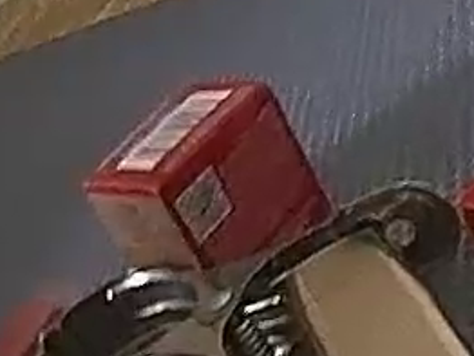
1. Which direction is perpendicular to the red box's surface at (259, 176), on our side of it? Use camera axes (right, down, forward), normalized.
x=0.51, y=0.02, z=-0.86
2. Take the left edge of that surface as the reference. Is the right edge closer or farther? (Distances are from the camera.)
farther
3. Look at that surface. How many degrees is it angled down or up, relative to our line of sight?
down by 1°
